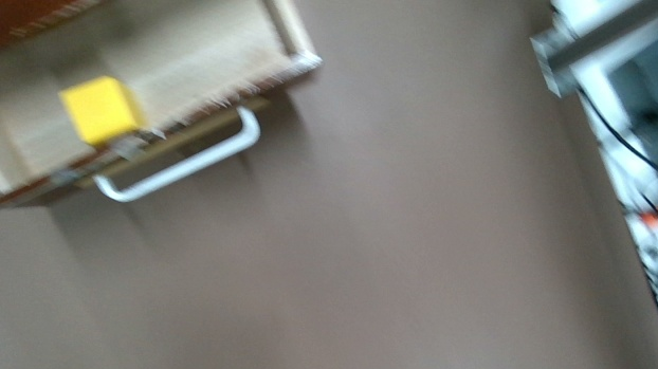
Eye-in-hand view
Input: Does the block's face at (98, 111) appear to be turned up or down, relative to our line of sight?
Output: Up
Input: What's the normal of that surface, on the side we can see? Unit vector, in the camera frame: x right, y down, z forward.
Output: x=0.13, y=-0.19, z=-0.97
